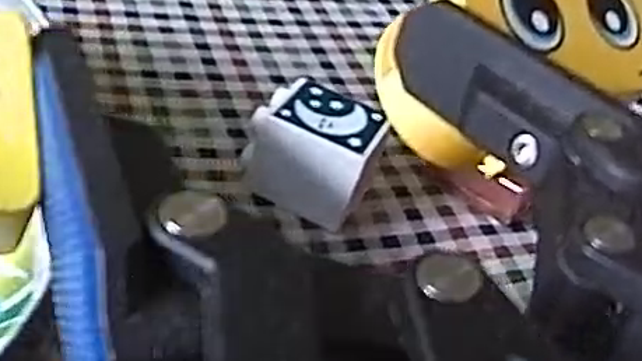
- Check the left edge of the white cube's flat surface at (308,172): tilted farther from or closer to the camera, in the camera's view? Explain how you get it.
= Normal (right, down, forward): x=-0.39, y=0.48, z=-0.79
Result: farther
